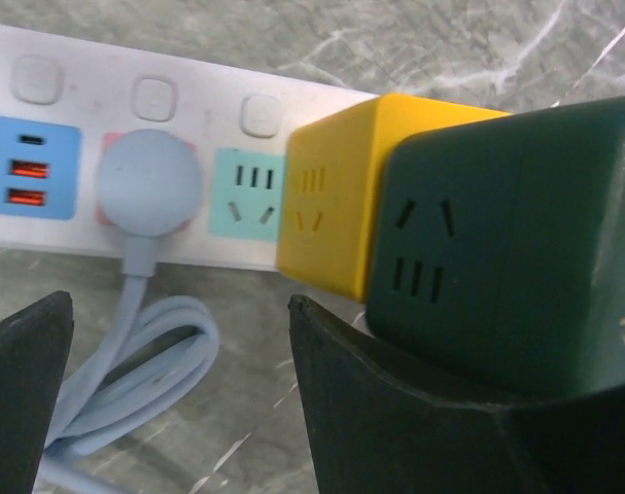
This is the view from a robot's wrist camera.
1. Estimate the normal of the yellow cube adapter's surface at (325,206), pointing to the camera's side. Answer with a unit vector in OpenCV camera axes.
x=-0.88, y=-0.07, z=-0.46
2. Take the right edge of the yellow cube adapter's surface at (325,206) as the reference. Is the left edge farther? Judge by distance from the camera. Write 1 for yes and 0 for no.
1
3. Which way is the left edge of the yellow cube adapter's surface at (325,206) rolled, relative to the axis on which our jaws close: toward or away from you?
Away.
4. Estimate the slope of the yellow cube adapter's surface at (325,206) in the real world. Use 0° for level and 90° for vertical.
89°.
